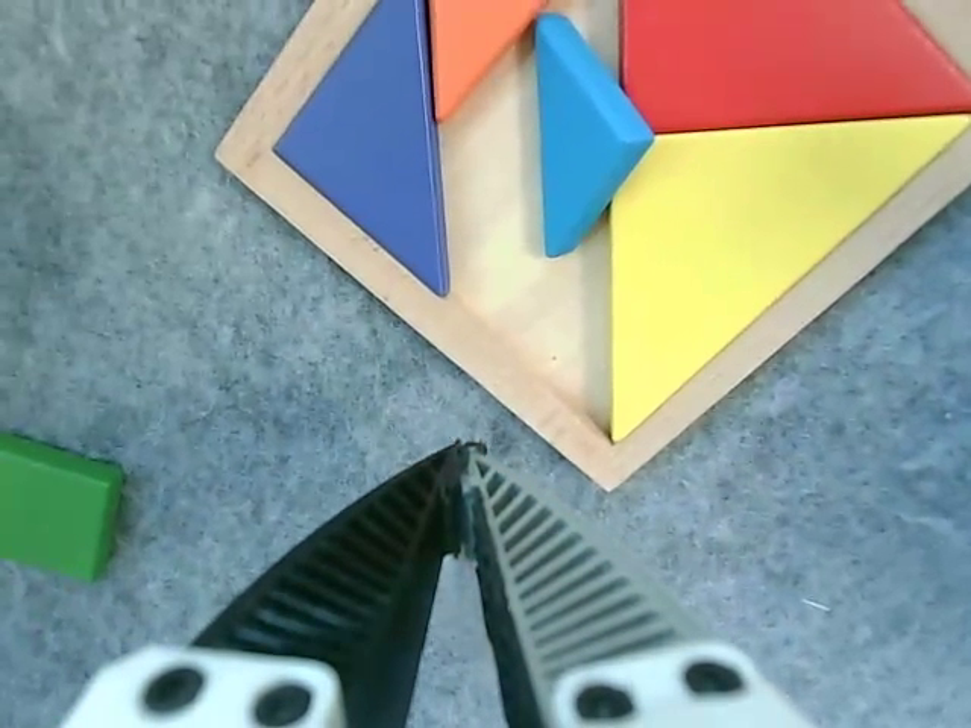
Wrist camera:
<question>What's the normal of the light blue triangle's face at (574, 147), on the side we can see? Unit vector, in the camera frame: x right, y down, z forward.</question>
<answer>[-0.81, 0.27, -0.53]</answer>
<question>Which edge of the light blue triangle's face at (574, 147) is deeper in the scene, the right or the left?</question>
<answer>left</answer>
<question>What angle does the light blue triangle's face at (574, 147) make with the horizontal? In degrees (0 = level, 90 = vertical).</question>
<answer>48 degrees</answer>
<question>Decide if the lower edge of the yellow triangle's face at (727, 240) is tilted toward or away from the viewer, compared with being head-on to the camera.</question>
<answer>away</answer>
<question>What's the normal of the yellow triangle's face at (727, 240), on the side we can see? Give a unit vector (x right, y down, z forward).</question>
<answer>[-0.10, 0.36, -0.93]</answer>
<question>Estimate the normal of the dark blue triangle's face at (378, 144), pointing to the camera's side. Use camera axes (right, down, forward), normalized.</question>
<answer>[-0.13, 0.35, -0.93]</answer>
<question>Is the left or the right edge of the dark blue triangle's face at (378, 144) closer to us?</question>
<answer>right</answer>
